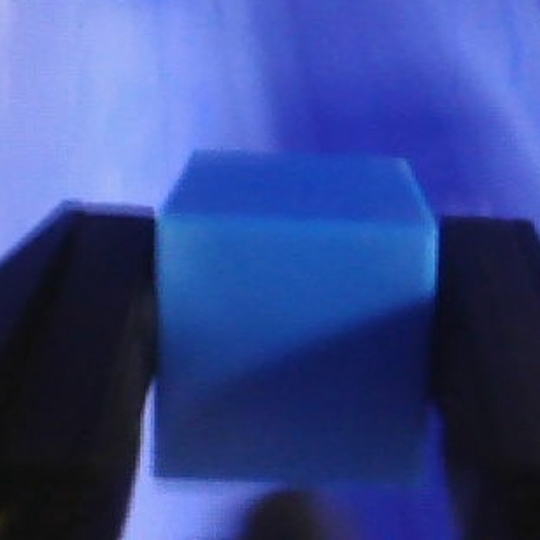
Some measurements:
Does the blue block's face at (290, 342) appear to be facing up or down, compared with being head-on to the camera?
Down
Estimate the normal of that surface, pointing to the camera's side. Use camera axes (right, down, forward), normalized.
(-0.03, 0.52, -0.85)
